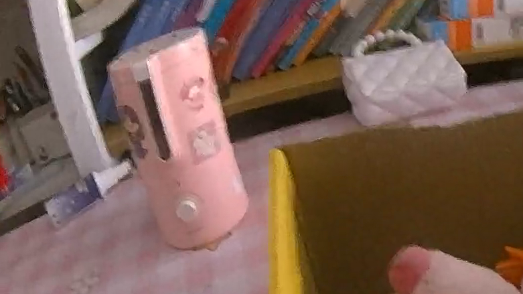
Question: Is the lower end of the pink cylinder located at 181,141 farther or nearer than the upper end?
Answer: farther

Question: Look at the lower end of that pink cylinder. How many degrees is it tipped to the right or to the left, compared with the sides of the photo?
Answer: to the right by 16 deg

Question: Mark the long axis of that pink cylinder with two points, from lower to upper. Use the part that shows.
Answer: 215,242 and 156,38

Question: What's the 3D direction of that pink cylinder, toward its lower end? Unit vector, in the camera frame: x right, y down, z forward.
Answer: [0.25, 0.89, 0.39]

